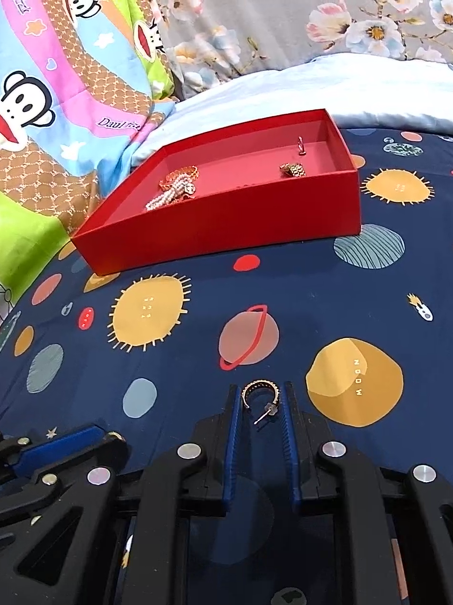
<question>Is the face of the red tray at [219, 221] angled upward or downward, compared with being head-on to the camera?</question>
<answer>downward</answer>
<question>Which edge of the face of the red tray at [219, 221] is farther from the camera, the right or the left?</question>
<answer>the left edge</answer>
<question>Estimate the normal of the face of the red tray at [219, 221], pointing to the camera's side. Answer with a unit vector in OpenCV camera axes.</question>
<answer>x=-0.17, y=0.77, z=-0.62</answer>
